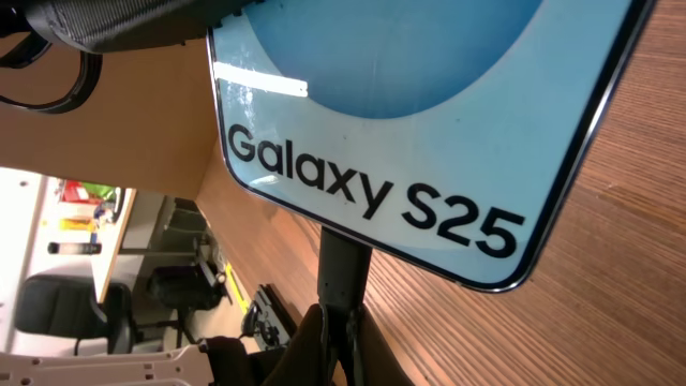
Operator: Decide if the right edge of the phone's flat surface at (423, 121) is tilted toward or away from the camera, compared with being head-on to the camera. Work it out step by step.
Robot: Normal (right, down, forward): [-0.51, 0.39, -0.77]
Result: Toward the camera
